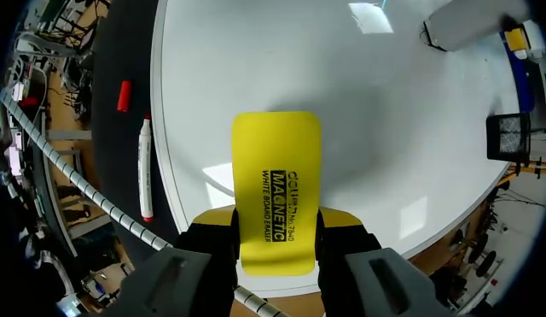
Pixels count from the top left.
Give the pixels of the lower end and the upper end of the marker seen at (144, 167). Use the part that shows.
(148, 221) and (147, 113)
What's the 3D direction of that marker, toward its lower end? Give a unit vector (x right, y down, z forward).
[-0.11, 0.99, 0.13]
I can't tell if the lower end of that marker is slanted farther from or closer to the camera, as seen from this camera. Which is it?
Farther
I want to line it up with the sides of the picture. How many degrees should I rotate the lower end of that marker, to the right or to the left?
Turn it left by 1 degree
